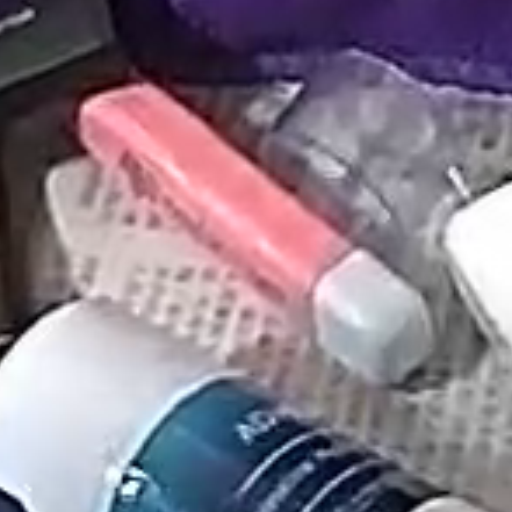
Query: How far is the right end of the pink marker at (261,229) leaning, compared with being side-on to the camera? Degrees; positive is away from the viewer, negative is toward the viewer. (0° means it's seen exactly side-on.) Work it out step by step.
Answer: Ends: right (432,364); left (93,90)
Axis, left to right (right, down, forward): x=0.66, y=0.53, z=-0.54
Result: -33
